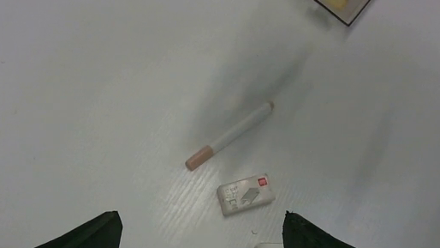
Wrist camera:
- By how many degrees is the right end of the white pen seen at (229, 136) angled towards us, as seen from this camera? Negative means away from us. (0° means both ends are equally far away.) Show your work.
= Ends: right (274, 104); left (186, 166)
Axis, left to right (right, down, forward): x=0.76, y=-0.52, z=0.39
Result: -24
